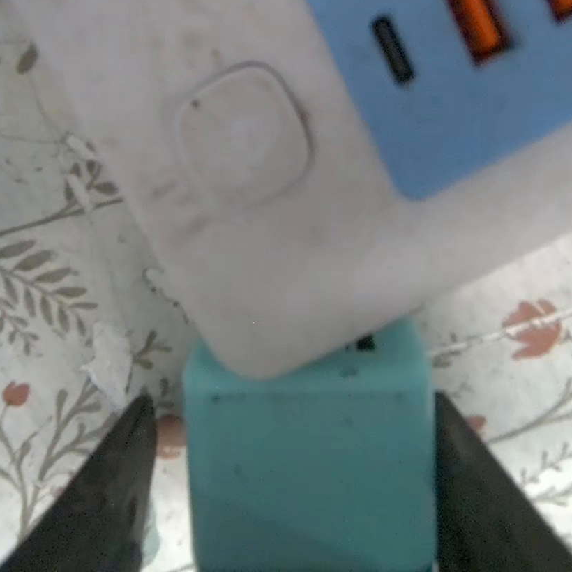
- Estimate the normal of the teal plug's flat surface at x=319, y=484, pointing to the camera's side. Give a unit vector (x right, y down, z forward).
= (-0.01, 0.37, -0.93)
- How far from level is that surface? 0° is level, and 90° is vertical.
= 5 degrees.
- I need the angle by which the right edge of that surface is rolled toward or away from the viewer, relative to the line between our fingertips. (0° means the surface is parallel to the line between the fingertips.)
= Toward by 1 degree.
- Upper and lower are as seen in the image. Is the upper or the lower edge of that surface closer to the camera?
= Upper.
